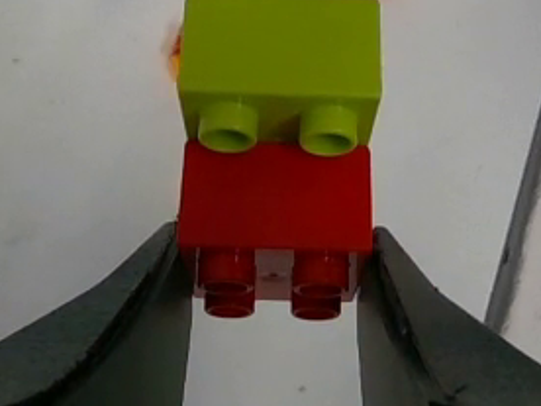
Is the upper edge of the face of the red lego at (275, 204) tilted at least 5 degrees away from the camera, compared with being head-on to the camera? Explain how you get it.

Normal (right, down, forward): [0.02, -0.31, -0.95]
Result: yep

